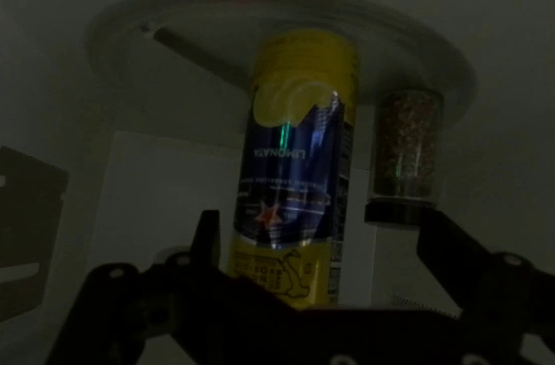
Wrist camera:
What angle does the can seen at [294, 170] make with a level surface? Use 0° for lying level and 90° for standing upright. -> 88 degrees
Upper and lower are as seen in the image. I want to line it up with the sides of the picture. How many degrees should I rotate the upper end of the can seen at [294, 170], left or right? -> turn it left by 6 degrees
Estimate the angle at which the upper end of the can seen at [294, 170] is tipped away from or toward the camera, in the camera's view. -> away by 14 degrees
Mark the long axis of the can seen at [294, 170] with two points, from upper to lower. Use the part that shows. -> [310, 29] and [279, 305]
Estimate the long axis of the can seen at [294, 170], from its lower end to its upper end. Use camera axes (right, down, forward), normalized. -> x=0.11, y=-0.98, z=0.17
